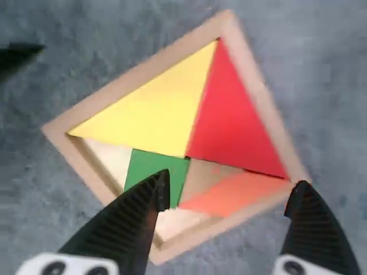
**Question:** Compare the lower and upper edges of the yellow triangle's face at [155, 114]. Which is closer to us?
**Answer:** The upper edge.

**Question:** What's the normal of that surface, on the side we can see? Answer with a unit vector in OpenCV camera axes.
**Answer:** x=-0.02, y=0.32, z=-0.95

